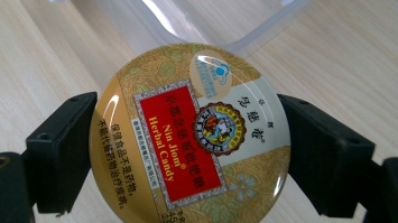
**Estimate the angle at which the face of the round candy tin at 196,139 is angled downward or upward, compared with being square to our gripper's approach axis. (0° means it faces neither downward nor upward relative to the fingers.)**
28 degrees up

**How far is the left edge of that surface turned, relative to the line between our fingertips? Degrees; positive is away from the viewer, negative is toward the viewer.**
1

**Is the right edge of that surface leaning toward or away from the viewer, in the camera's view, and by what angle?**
8 degrees away

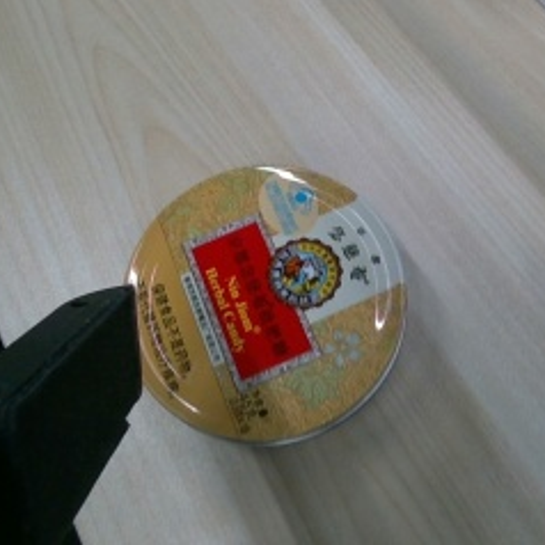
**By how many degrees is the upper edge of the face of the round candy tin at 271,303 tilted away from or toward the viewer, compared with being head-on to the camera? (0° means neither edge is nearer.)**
15 degrees away

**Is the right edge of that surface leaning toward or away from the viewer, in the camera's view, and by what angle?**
8 degrees toward

